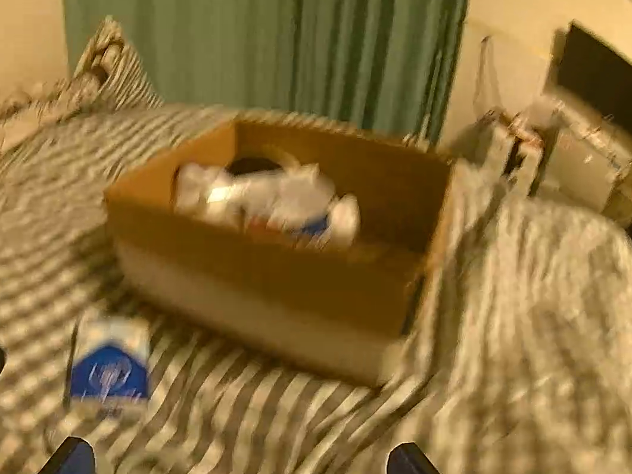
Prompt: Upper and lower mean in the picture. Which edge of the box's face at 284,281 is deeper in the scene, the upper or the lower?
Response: Lower

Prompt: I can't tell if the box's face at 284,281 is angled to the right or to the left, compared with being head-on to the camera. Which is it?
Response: Left

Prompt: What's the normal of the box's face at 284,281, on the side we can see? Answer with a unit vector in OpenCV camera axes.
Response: x=-0.35, y=0.47, z=-0.81

